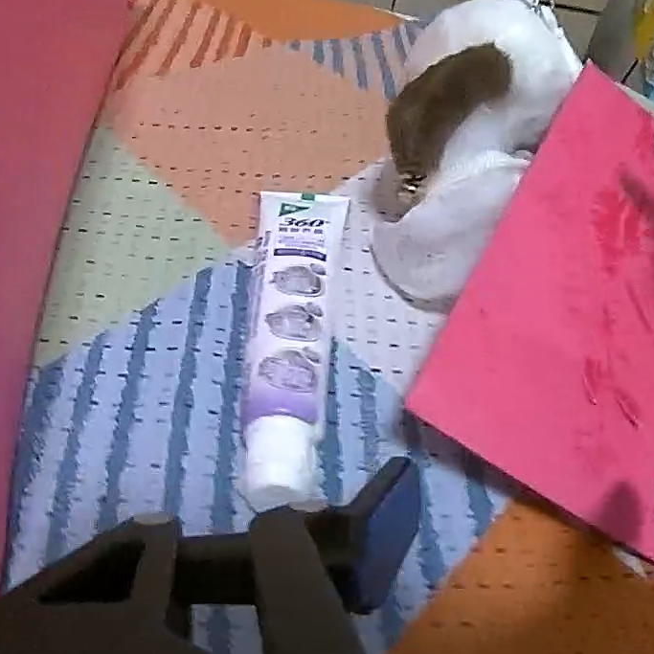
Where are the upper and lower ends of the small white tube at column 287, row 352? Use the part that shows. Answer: column 310, row 192 and column 273, row 513
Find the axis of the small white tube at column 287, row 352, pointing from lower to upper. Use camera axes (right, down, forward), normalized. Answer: x=0.05, y=-0.67, z=0.74
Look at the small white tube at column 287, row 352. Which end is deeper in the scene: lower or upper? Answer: the upper end
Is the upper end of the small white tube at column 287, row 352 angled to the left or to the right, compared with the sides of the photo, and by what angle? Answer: 7° to the right
